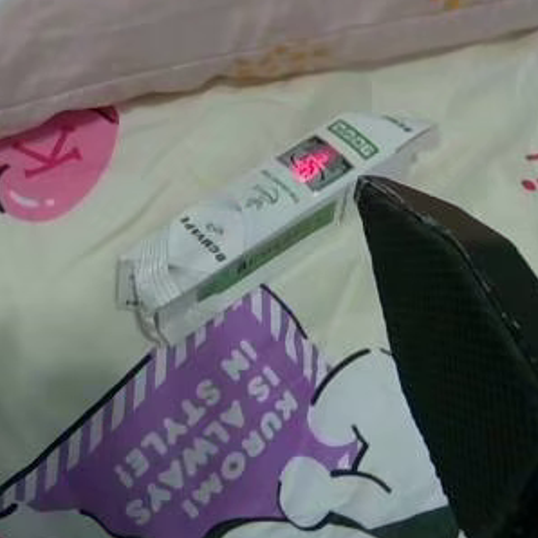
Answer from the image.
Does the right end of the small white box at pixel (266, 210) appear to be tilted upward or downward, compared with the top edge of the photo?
Up.
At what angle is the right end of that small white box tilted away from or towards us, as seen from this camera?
27 degrees away.
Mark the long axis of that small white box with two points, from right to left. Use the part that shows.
(415, 105) and (124, 311)
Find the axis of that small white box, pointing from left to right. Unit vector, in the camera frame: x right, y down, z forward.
x=0.73, y=-0.55, z=0.39
